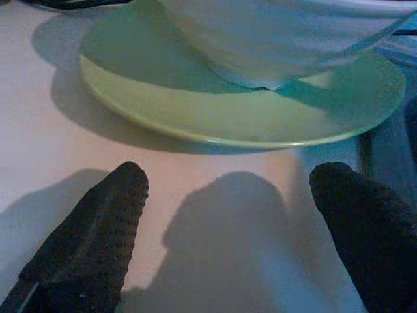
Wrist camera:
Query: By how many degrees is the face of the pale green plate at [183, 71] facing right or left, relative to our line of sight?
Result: 7° right
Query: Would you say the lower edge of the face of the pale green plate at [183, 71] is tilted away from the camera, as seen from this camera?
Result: nope
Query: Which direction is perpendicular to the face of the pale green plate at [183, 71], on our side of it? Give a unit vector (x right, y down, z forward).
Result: [0.13, -0.62, -0.78]
